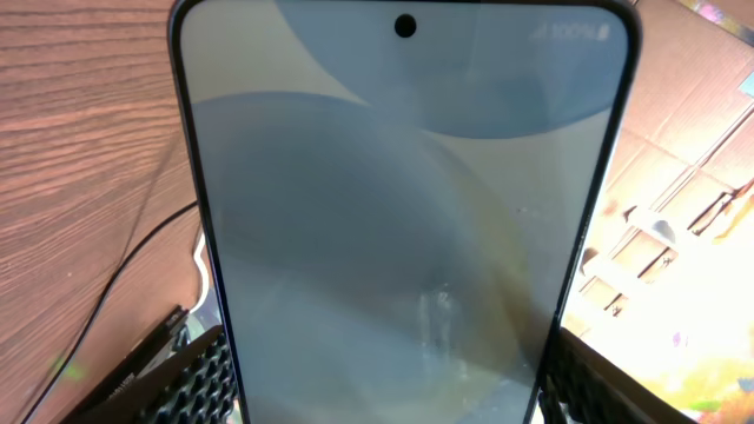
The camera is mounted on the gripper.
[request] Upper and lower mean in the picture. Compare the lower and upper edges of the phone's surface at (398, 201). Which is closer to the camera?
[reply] upper
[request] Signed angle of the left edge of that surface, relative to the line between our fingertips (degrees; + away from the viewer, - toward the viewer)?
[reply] 1
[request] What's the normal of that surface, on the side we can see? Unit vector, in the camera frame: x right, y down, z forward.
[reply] [-0.03, 0.42, -0.91]
